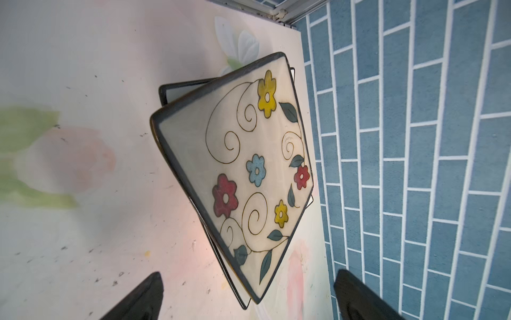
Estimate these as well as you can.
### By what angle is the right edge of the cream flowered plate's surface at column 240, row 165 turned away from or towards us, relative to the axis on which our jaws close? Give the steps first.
Normal (right, down, forward): x=0.80, y=-0.03, z=-0.59
Line between the fingertips: x=1.00, y=0.00, z=0.05
Result: 51 degrees away from us.

